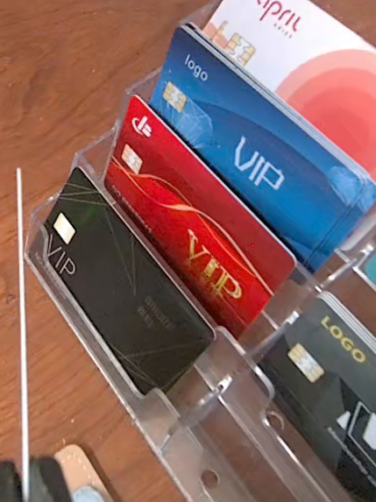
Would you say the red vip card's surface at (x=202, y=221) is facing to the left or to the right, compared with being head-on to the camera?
left
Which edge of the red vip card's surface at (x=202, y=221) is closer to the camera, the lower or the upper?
upper
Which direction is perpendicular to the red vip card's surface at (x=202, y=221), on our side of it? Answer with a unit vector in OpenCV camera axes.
[-0.69, 0.38, -0.61]
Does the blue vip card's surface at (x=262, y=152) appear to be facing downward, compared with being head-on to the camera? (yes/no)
yes
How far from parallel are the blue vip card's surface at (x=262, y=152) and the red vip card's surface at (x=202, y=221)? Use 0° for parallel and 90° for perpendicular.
1°
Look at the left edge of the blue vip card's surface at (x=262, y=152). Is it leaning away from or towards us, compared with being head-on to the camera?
away
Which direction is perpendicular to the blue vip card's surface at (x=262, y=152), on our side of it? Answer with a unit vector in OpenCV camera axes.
[-0.68, 0.38, -0.62]
